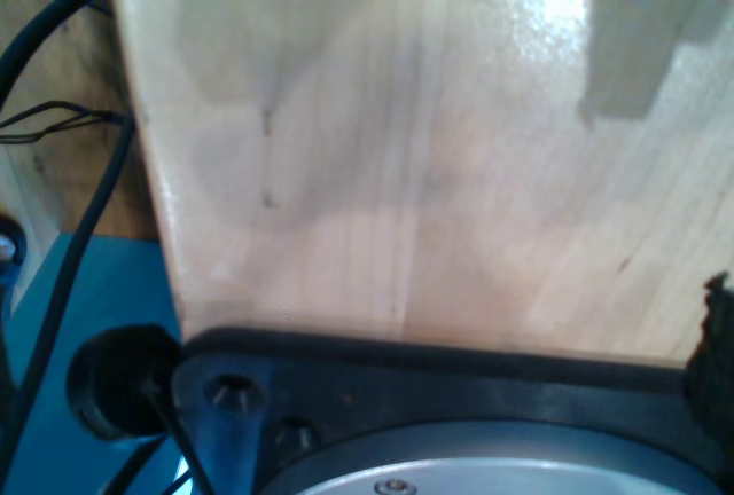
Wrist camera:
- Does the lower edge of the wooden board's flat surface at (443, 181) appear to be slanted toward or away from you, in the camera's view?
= away
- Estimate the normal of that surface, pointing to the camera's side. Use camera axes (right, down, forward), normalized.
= [-0.06, 0.67, -0.74]
